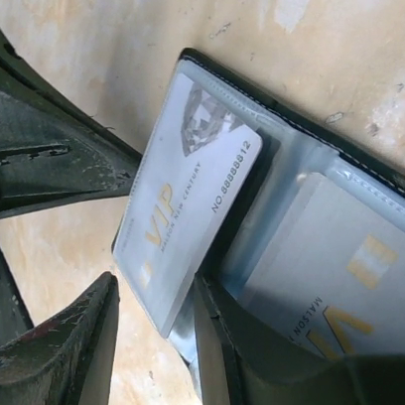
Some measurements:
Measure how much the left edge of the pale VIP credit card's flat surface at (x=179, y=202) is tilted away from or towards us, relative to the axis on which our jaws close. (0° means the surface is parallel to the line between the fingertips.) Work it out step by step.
Normal (right, down, forward): (-0.74, -0.05, -0.67)
Line between the fingertips: (1.00, 0.01, 0.09)
Result: Away by 53 degrees

